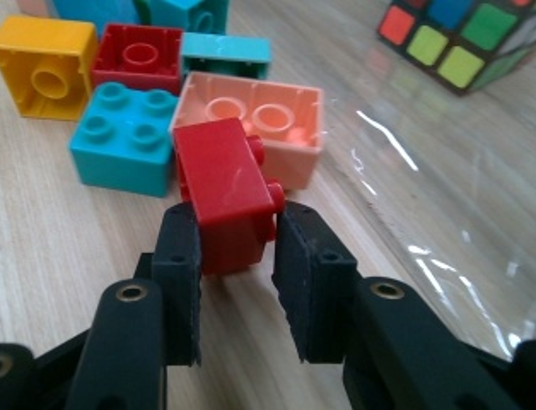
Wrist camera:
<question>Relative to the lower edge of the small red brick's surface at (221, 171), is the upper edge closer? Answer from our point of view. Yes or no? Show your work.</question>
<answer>Normal (right, down, forward): (0.10, -0.51, -0.85)
Result: No.</answer>
